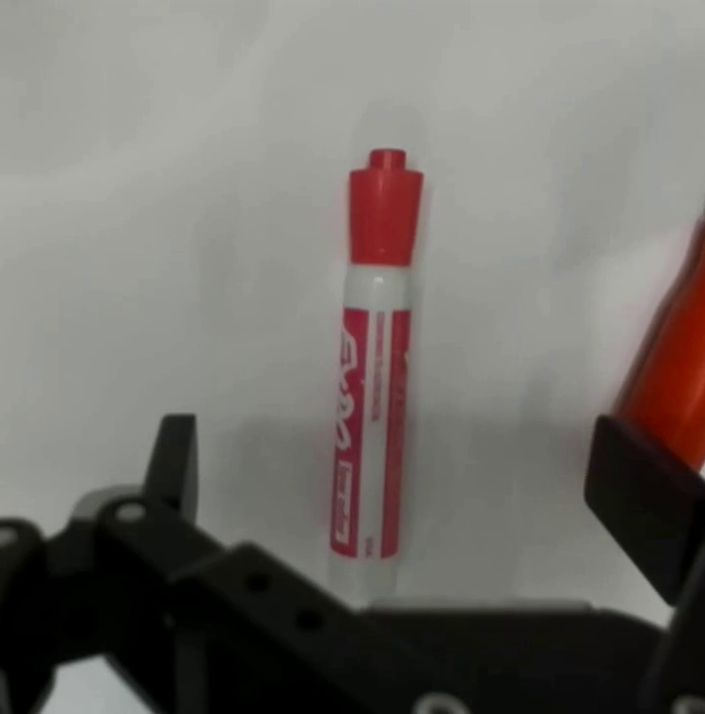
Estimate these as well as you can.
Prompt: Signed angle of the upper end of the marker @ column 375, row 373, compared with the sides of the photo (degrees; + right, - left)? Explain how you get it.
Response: Ends: upper column 388, row 149; lower column 362, row 599
Result: 3

